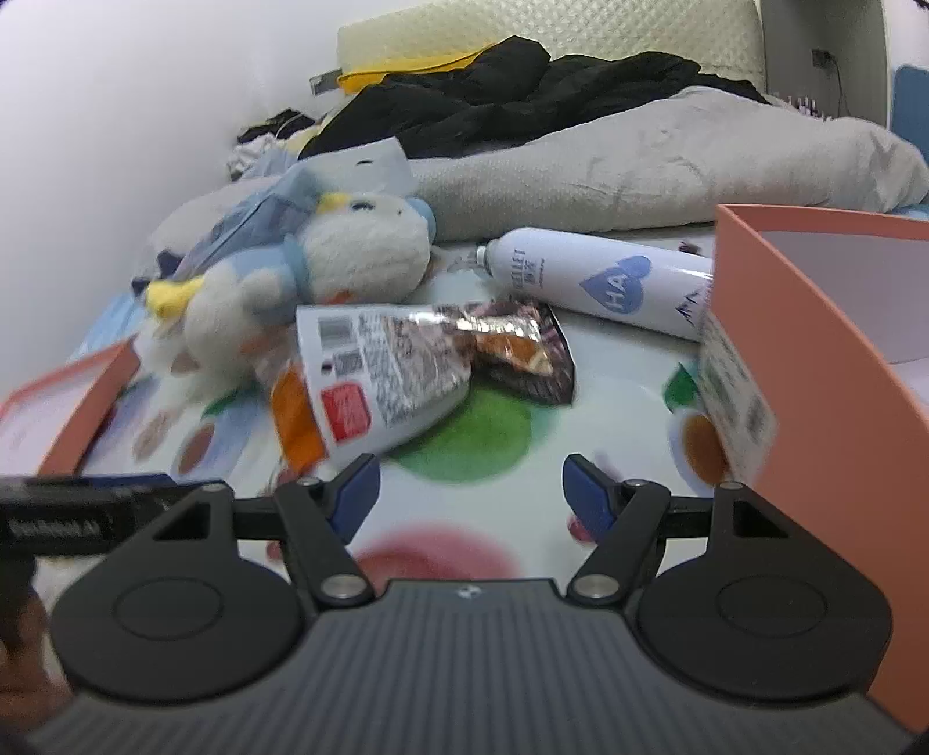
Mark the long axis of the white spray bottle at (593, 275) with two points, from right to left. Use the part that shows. (707, 306) and (477, 250)
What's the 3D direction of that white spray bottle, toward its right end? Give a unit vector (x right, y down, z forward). x=0.78, y=0.32, z=-0.54
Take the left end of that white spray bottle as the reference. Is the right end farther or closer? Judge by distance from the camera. Closer
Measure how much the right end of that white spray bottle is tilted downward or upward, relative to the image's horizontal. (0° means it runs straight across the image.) 14° downward
